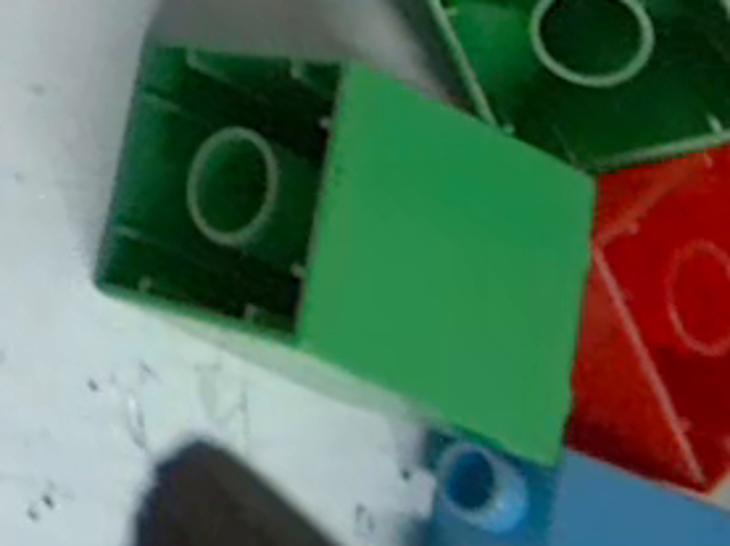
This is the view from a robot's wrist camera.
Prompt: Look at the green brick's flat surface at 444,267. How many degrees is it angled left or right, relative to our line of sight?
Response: Right by 49°

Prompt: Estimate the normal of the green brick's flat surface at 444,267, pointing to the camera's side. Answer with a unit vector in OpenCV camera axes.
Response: [0.73, 0.10, -0.68]

